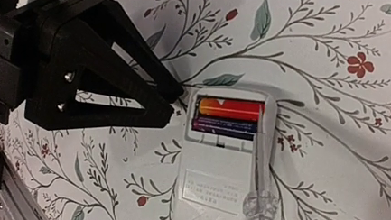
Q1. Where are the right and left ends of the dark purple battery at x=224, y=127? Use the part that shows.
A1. x=256, y=132 and x=192, y=122

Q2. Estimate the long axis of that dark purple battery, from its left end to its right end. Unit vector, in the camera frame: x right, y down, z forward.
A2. (0.80, 0.10, -0.59)

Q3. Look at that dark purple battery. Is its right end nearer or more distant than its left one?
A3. nearer

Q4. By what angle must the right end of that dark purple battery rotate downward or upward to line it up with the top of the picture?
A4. turn it 8 degrees up

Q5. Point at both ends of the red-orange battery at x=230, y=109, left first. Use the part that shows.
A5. x=198, y=105 and x=263, y=113

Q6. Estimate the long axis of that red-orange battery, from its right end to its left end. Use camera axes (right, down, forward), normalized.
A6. (-0.79, -0.10, 0.60)

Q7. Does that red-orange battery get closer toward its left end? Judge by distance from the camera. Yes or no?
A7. no

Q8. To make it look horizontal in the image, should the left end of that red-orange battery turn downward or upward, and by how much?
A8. turn it 7 degrees down

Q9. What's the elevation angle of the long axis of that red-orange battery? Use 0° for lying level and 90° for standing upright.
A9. 0 degrees

